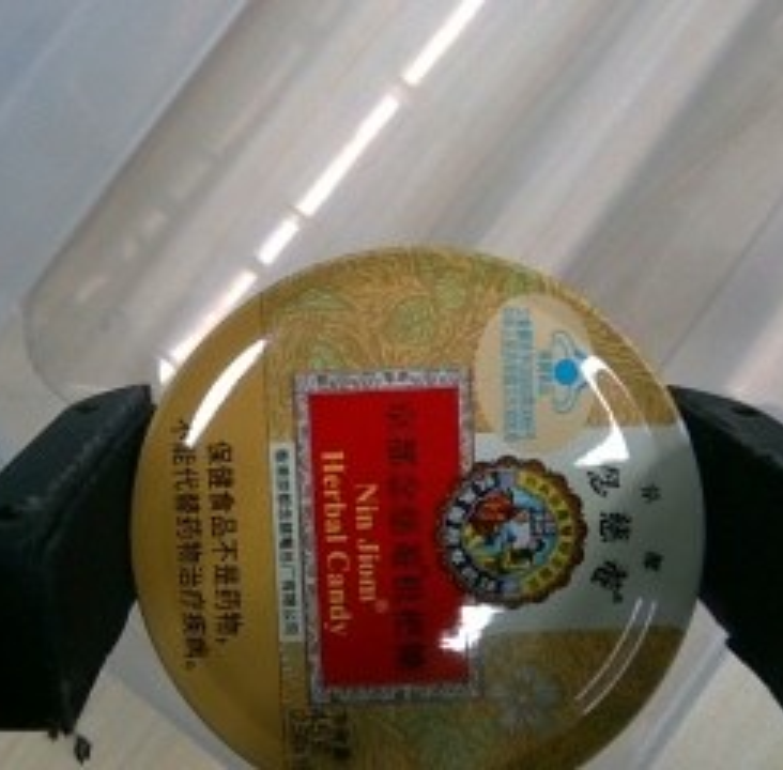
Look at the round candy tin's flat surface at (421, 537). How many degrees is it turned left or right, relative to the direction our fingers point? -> left by 1°
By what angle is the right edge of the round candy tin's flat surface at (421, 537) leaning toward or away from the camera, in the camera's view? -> away by 5°
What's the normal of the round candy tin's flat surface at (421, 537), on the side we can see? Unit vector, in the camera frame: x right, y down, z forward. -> [0.05, -0.01, -1.00]
